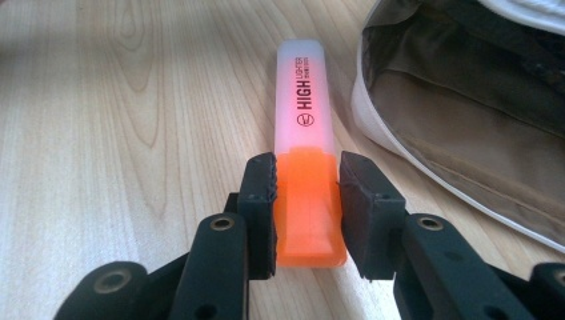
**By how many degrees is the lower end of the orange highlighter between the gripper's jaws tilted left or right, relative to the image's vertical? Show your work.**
Ends: lower [312, 267]; upper [298, 39]
Result: Right by 3 degrees

